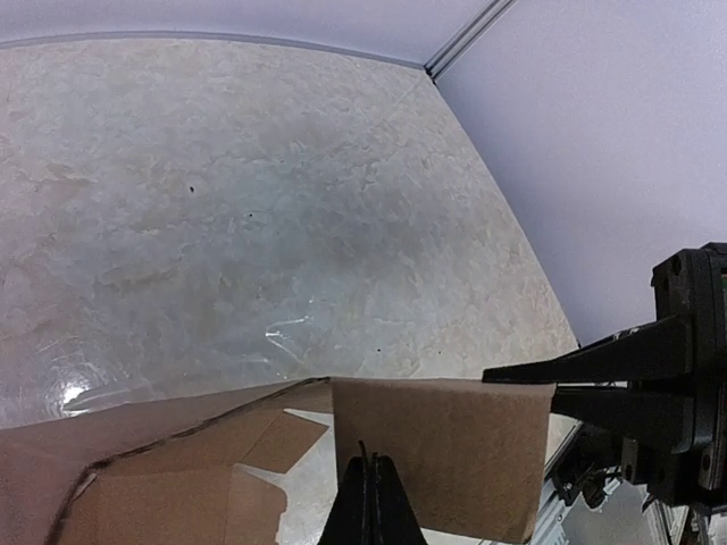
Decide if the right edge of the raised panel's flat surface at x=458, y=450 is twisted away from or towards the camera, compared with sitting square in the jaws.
towards
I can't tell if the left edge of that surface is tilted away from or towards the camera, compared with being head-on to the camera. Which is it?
away
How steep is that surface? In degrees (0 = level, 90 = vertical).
64 degrees
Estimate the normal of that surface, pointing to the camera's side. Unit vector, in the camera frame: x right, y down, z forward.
[-0.44, 0.00, -0.90]
